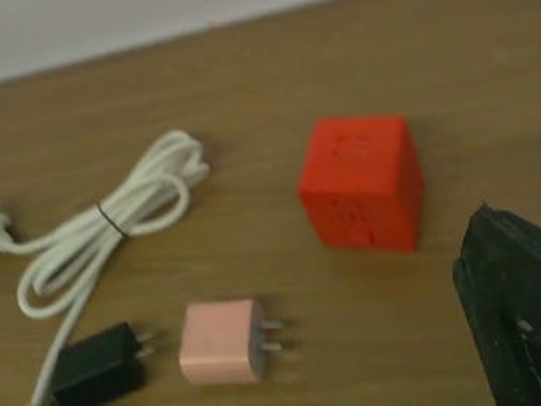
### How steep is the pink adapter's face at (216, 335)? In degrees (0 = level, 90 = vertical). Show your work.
Normal (right, down, forward): [-0.31, -0.58, -0.75]
Up: [-0.32, -0.60, -0.73]
Result: 2°.

